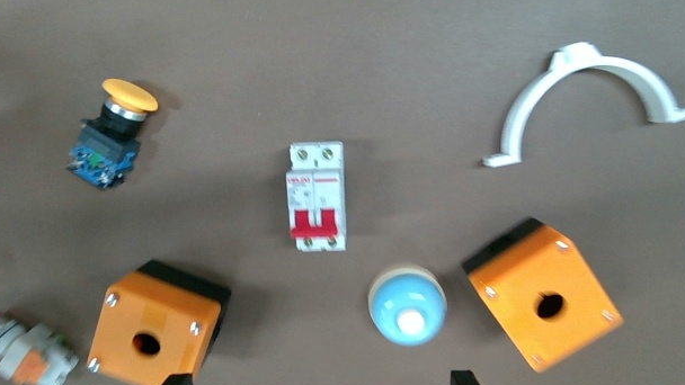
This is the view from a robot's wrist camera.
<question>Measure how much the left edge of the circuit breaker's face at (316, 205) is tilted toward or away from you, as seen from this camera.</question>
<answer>Away by 6 deg.</answer>
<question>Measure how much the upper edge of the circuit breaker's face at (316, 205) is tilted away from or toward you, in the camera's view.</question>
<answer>Toward by 4 deg.</answer>
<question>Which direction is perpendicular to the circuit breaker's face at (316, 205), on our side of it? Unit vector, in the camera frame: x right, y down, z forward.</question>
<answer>[-0.04, 0.04, -1.00]</answer>
